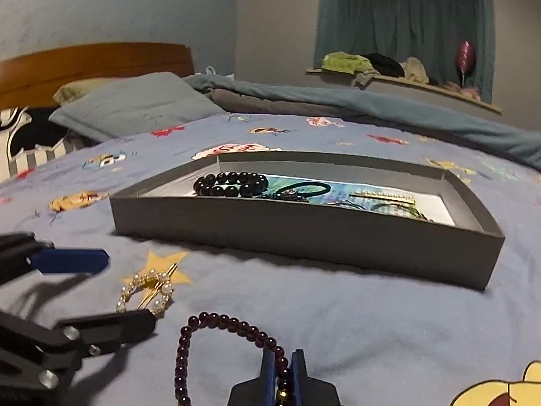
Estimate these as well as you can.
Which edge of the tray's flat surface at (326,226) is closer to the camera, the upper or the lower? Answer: upper
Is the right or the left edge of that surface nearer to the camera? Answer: right
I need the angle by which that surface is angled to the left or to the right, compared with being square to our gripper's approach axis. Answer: 22 deg left
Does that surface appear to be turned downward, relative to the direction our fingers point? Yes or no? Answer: yes
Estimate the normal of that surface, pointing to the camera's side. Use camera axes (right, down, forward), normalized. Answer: [-0.36, 0.34, -0.87]
